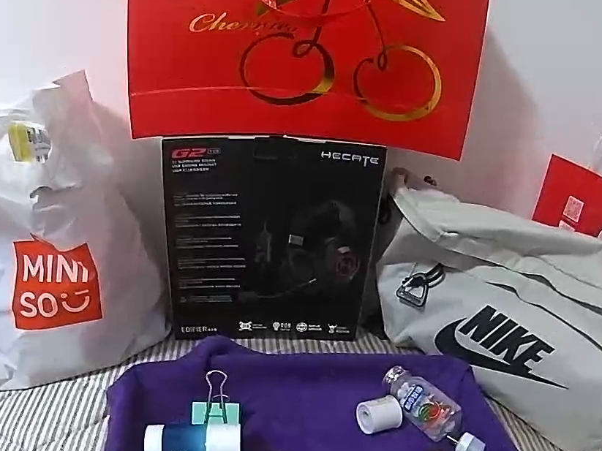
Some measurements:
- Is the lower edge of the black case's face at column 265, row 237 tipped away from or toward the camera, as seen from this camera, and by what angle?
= away by 20°
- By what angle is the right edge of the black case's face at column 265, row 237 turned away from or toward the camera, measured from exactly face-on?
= away by 3°
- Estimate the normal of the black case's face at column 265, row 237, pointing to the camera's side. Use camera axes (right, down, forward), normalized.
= x=0.12, y=0.31, z=-0.94
